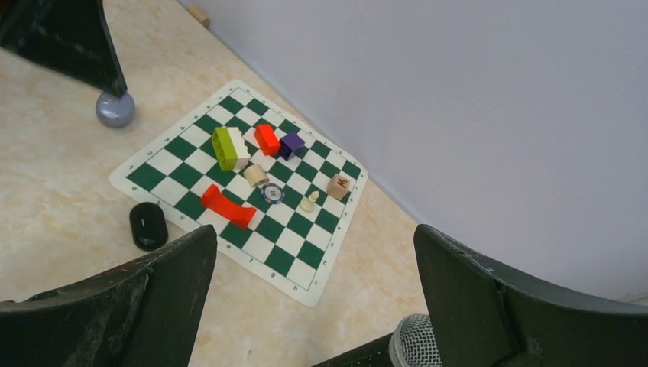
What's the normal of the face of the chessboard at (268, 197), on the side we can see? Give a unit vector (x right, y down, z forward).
(0.44, -0.56, -0.70)
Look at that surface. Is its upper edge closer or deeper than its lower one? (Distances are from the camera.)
deeper
